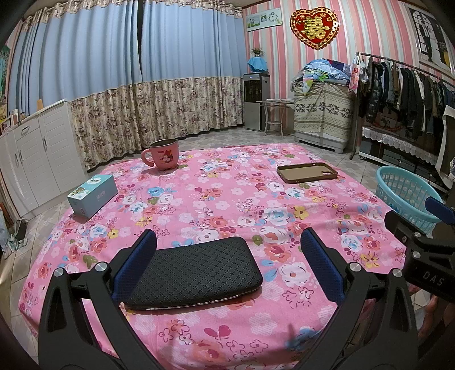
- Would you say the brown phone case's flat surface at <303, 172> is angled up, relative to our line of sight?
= yes
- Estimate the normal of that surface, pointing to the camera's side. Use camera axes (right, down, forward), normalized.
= x=-0.05, y=-0.87, z=-0.50
